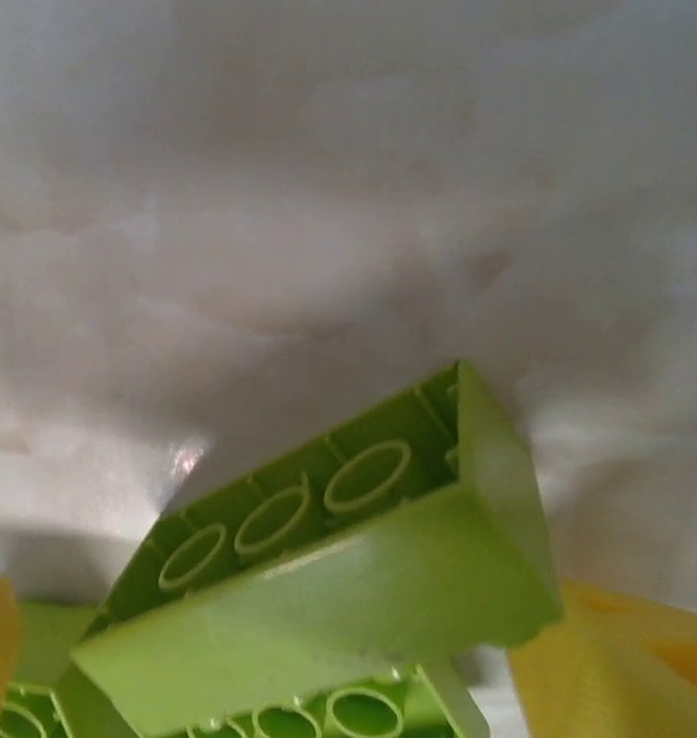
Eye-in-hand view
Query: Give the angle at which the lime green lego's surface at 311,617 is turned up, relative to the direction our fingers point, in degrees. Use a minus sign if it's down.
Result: 0
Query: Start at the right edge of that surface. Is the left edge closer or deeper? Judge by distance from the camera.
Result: deeper
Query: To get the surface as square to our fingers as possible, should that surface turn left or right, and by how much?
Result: turn it right by 16 degrees
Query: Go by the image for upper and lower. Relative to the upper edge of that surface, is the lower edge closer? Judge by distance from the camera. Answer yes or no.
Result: no
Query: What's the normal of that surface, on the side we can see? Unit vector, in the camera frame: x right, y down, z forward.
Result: x=-0.15, y=0.40, z=-0.90
